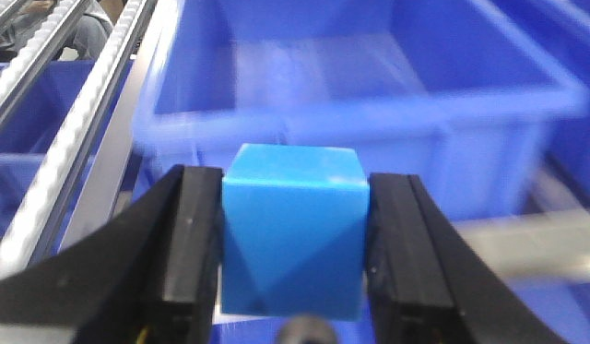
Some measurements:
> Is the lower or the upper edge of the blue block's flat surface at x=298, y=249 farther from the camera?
Lower
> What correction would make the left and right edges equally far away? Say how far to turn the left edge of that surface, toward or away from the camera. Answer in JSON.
{"turn": "away", "degrees": 2}
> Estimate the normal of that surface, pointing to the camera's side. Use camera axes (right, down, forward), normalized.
[0.02, 0.44, -0.90]
